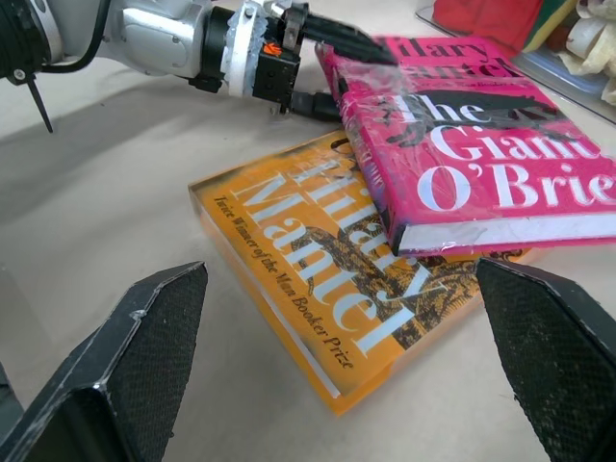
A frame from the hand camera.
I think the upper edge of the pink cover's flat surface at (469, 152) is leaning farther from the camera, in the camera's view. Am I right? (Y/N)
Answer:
Y
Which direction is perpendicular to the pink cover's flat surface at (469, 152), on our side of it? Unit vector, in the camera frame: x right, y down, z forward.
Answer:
(0.06, -0.63, -0.77)
